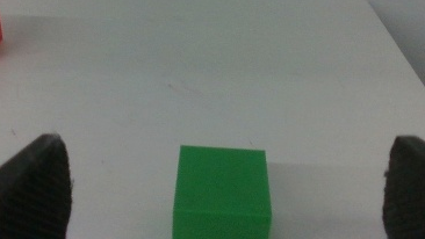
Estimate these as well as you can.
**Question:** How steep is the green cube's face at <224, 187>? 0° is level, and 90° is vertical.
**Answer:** 2°

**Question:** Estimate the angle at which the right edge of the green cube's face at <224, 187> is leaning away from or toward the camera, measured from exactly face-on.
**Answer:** away by 6°

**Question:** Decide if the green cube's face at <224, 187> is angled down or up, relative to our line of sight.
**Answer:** up

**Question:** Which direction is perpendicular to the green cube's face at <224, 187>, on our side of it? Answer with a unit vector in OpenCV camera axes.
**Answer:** (0.06, -0.78, -0.62)

